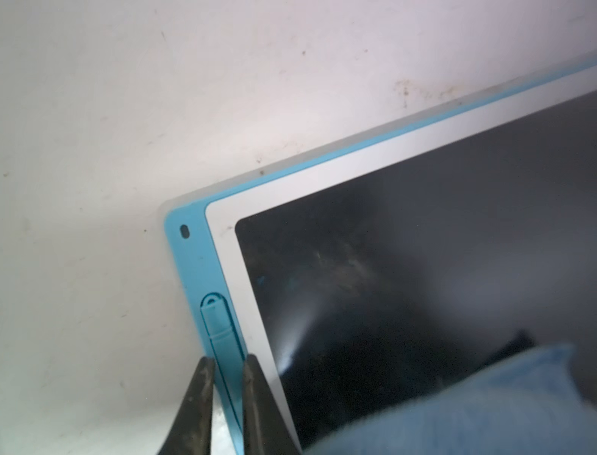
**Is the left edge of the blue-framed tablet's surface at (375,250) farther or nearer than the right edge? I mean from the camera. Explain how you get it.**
Normal (right, down, forward): [0.32, 0.03, -0.95]
Result: nearer

